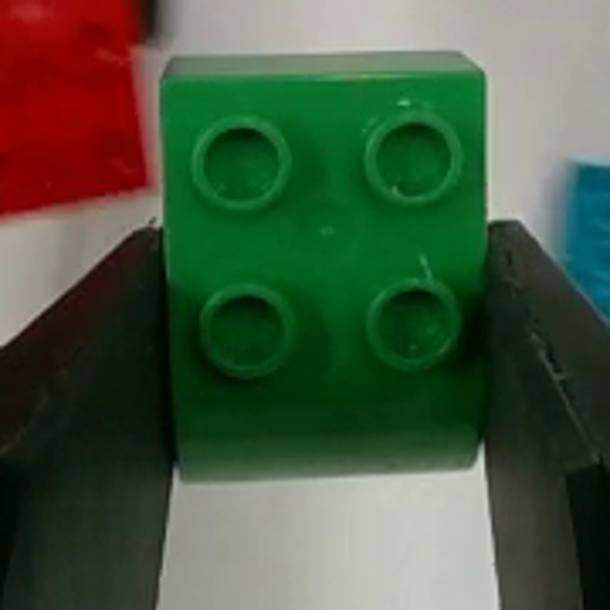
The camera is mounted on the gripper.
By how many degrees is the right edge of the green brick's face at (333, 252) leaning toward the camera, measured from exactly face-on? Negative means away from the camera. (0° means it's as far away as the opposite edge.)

-1

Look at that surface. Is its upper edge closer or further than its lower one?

closer

